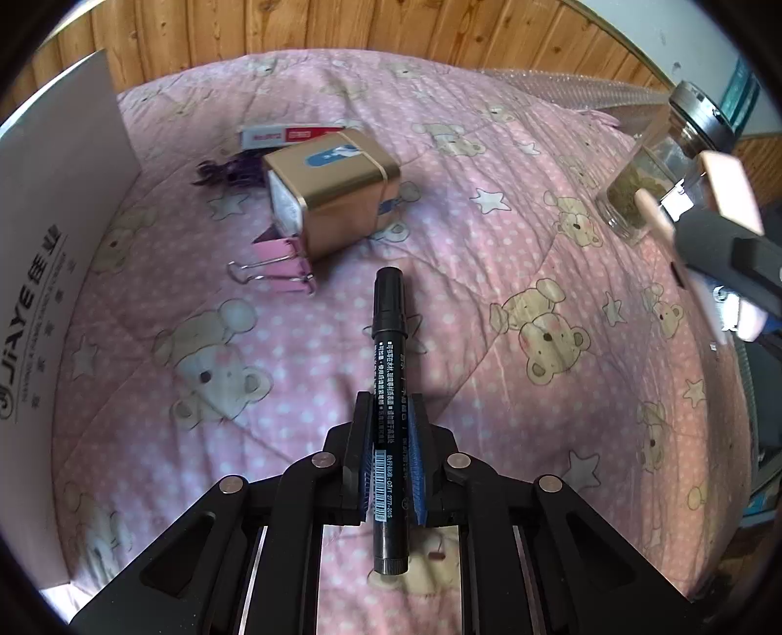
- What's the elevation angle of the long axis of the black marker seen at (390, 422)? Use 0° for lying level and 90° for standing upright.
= 1 deg
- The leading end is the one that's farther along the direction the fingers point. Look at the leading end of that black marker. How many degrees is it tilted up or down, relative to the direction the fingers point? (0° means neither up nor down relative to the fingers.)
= 50 deg up
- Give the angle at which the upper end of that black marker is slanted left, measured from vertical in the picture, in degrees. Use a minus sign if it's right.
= 0
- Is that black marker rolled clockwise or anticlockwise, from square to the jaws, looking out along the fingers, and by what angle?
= 0 deg
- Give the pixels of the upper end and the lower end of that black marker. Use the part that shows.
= (389, 266) and (391, 575)
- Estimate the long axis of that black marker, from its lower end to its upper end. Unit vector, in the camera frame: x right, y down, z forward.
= (-0.01, -0.90, 0.43)
